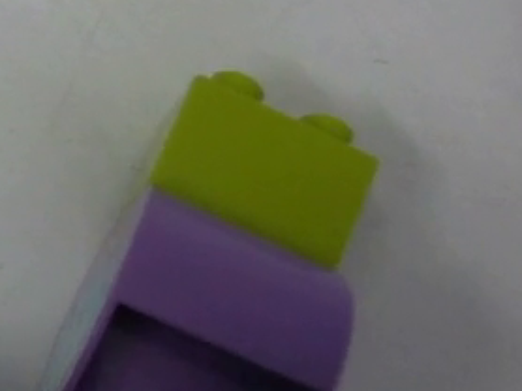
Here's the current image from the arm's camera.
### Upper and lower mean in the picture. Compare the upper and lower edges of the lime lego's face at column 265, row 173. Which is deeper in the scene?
upper

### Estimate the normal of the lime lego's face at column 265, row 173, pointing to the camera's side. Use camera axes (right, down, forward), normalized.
[0.08, -0.19, -0.98]

